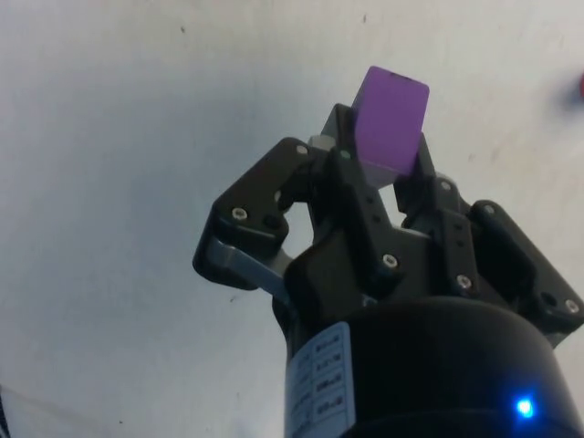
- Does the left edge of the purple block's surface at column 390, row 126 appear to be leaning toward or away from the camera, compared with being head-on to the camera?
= Toward
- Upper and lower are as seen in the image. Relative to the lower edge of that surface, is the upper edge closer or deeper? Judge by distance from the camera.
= Deeper
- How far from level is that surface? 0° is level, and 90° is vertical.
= 49°
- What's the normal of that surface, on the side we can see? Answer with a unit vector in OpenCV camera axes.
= (0.15, -0.28, -0.95)
